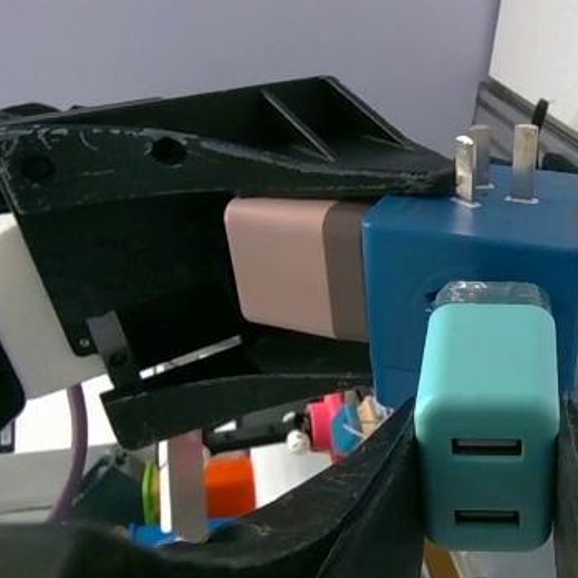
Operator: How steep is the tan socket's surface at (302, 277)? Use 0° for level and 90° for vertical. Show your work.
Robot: Normal (right, down, forward): (-0.51, 0.48, -0.71)
Up: (-0.99, 0.02, -0.11)
Result: 54°.
